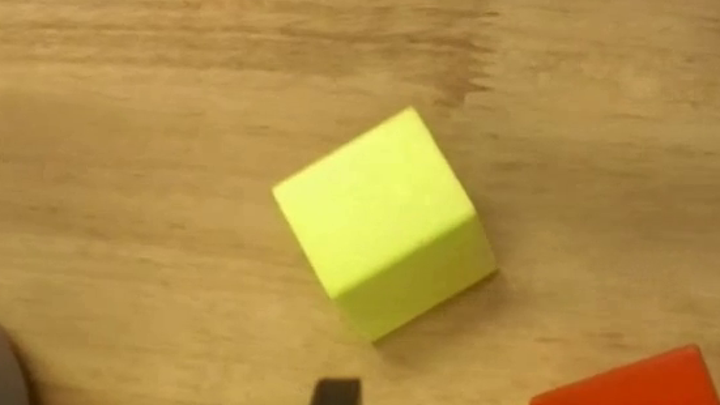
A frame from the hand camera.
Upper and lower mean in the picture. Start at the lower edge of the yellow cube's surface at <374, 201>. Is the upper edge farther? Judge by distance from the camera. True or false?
True

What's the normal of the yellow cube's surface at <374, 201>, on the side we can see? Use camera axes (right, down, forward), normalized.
x=-0.22, y=-0.33, z=-0.92

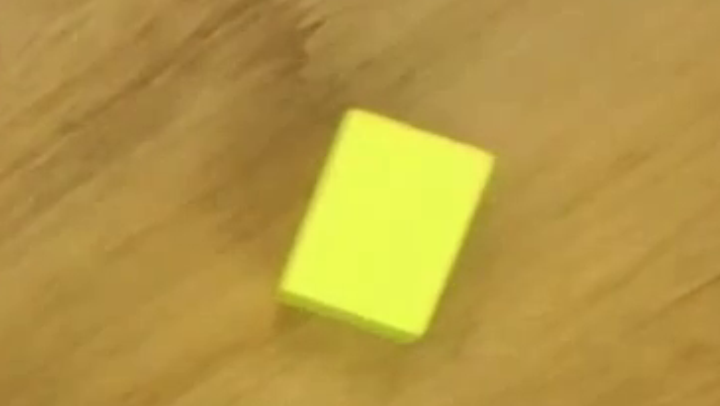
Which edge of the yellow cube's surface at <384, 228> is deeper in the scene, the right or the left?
Right

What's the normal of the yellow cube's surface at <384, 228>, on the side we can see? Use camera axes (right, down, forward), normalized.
x=0.19, y=-0.09, z=-0.98

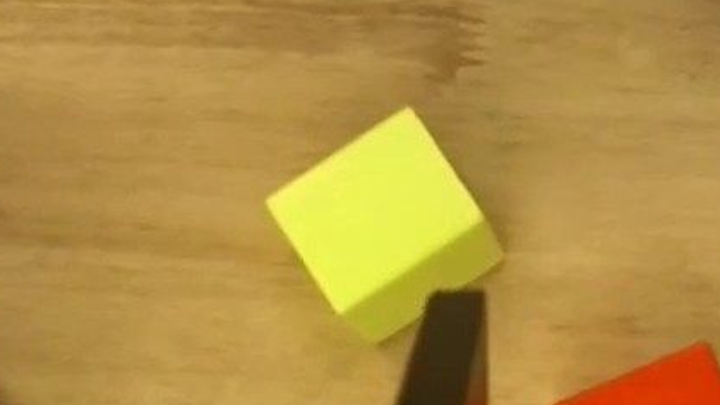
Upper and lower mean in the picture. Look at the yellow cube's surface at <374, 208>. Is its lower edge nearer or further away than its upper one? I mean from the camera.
Nearer

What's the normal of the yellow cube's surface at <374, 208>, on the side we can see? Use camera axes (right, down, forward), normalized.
x=-0.18, y=-0.19, z=-0.97

